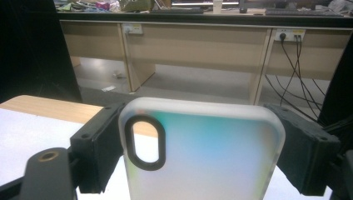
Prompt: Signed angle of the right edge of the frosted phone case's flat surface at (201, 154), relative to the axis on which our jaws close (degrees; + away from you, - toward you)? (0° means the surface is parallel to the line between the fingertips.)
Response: -6

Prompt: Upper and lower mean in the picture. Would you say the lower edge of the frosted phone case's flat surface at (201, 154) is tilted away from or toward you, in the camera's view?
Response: Away.

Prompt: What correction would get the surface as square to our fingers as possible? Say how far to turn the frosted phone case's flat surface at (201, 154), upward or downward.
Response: Turn it 6° up.

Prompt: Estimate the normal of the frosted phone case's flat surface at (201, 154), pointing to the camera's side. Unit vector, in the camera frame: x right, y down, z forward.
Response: (-0.10, 0.39, -0.91)

